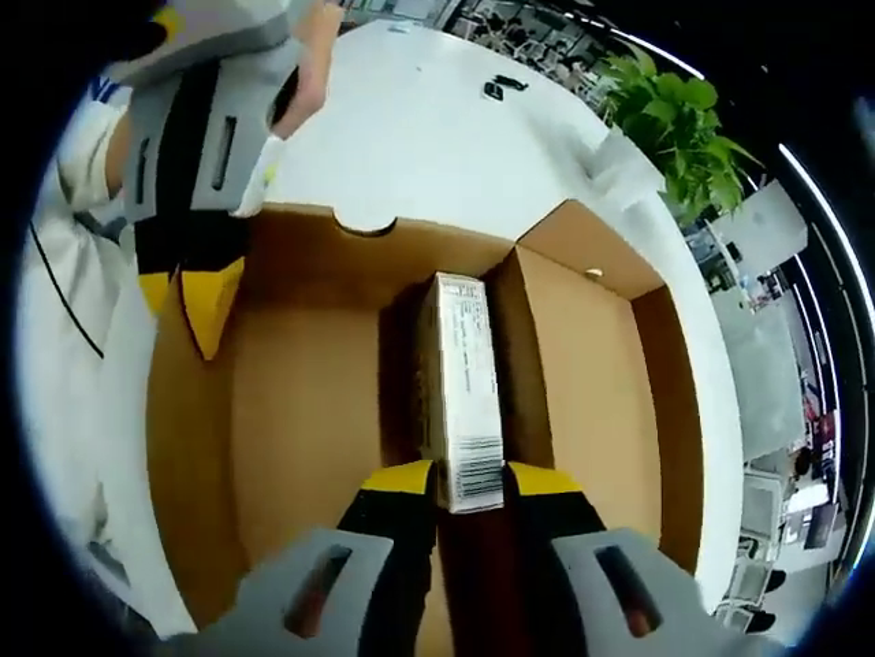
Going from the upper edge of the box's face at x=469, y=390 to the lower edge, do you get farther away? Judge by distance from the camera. nope
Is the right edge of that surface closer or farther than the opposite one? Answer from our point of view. farther
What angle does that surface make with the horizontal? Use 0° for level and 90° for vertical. 4 deg
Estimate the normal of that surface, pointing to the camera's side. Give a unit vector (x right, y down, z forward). x=0.30, y=-0.39, z=-0.87
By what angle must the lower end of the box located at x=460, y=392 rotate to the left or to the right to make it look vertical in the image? turn it left by 5 deg
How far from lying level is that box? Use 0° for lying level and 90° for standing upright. 1 deg
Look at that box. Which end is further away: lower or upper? upper
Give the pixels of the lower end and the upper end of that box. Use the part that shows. x=470, y=512 and x=450, y=272
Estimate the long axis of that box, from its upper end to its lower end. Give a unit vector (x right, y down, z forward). x=0.05, y=0.92, z=-0.40
